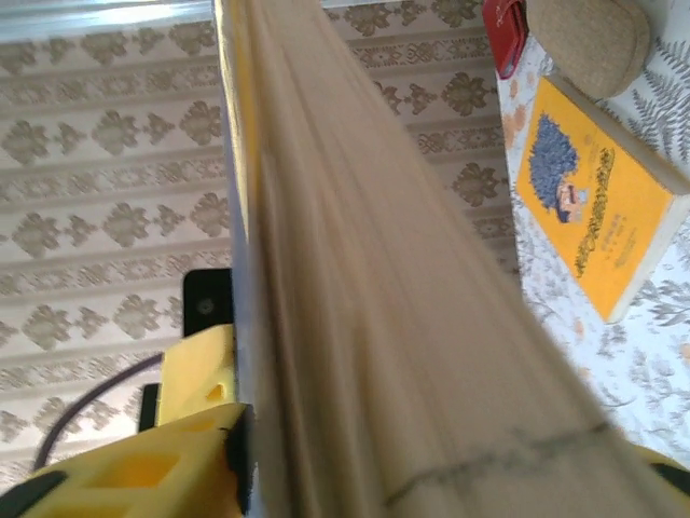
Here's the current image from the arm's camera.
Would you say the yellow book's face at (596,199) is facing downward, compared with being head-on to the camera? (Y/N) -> Y
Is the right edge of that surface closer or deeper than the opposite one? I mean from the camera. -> Closer.
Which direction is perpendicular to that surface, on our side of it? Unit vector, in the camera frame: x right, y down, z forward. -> x=-0.99, y=0.15, z=0.01
